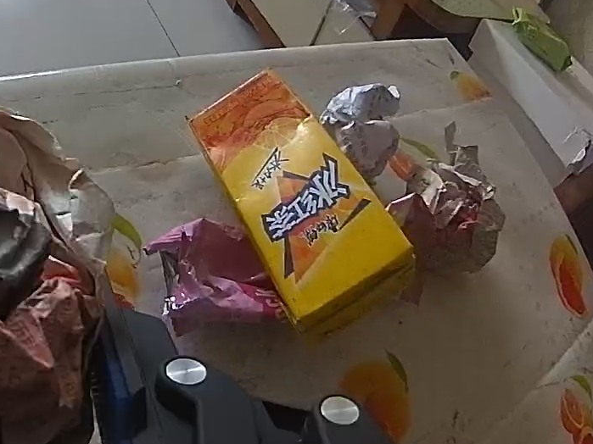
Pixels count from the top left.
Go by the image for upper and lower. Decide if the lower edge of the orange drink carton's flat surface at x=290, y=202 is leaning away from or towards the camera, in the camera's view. Towards the camera.
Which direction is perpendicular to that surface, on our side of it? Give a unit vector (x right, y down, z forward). x=-0.23, y=-0.49, z=-0.84
